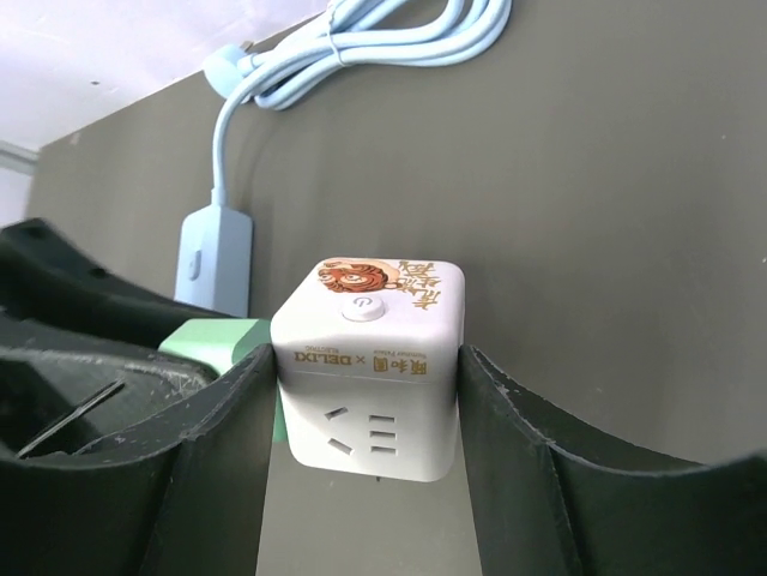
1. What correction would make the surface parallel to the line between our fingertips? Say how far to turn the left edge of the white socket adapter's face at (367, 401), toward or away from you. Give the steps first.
Normal (right, down, forward): [-0.20, 0.50, -0.84]
Line between the fingertips: [1.00, 0.01, 0.01]
Result: Turn it toward me by 12°
